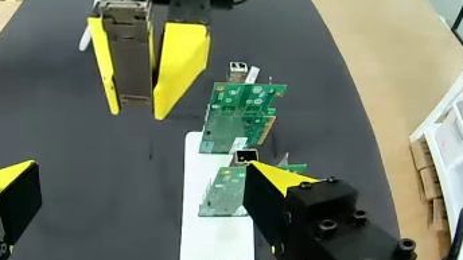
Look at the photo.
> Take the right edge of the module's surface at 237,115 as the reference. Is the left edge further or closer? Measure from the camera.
Closer
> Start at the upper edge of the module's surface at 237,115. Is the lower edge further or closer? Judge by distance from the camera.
Further
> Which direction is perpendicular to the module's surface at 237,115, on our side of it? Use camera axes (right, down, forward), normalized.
(0.10, 0.83, -0.55)
